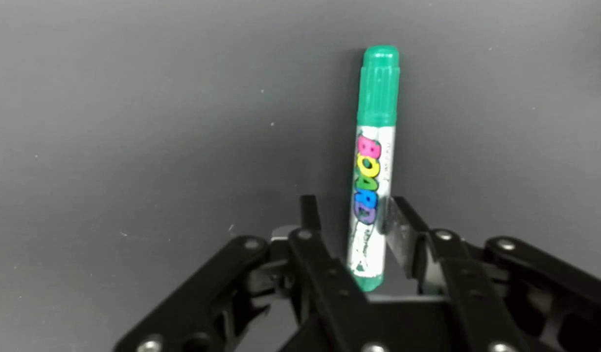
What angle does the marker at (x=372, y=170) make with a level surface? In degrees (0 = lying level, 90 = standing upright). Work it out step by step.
Ends: lower (x=362, y=290); upper (x=383, y=46)
Axis, upper to lower (right, down, forward): x=-0.03, y=0.97, z=0.24
Up: x=0.02, y=0.35, z=-0.94
Result: 6°.

